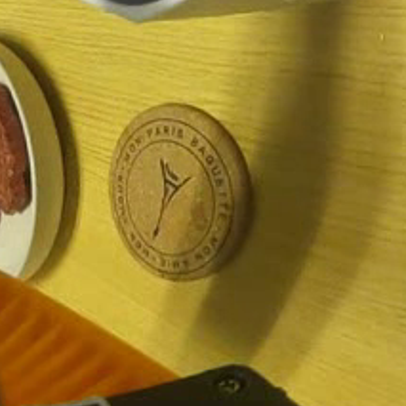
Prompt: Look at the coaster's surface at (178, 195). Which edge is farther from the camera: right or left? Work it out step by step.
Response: Normal (right, down, forward): [-0.71, 0.18, -0.68]
Result: the left edge

